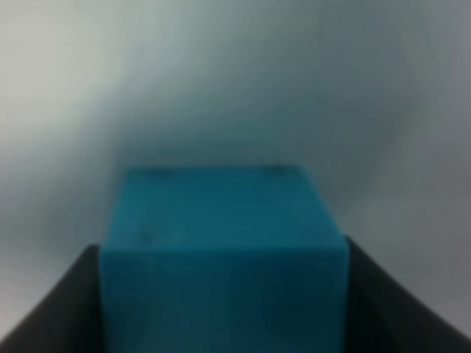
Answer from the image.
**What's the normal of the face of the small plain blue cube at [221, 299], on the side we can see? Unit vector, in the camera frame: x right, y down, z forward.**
(0.11, 0.34, -0.94)

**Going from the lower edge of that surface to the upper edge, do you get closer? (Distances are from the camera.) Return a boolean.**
true

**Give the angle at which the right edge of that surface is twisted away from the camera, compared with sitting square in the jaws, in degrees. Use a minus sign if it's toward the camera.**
0

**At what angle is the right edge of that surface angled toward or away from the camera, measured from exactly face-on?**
away by 6 degrees

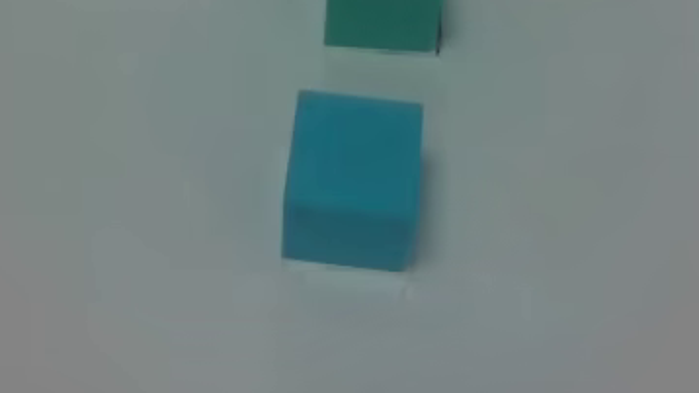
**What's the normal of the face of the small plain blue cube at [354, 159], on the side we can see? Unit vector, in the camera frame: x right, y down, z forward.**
(0.06, -0.39, -0.92)

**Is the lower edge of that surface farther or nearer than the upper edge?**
nearer

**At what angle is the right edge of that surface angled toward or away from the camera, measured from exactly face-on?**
away by 4 degrees

